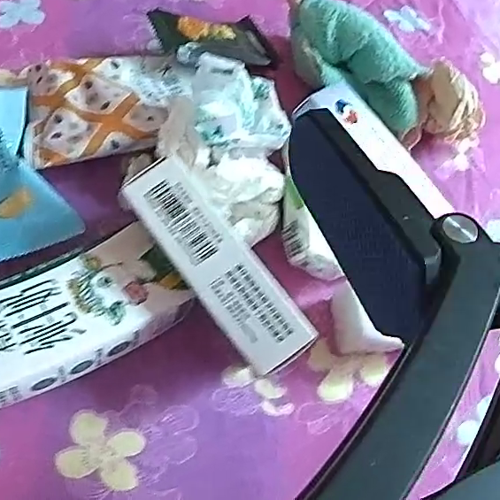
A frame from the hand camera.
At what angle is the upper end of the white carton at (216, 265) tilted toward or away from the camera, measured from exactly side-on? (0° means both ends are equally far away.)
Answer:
0°.
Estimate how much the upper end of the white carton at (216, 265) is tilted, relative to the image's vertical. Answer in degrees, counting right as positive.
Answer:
-38
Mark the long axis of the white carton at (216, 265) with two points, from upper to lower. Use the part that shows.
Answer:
(143, 168) and (290, 359)
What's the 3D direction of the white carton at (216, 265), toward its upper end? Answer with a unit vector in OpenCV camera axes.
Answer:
x=-0.62, y=-0.79, z=-0.01
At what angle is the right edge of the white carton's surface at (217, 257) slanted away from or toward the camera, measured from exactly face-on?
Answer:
Away by 5°.
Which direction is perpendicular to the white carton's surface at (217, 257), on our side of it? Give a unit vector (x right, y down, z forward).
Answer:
x=0.14, y=-0.10, z=-0.99
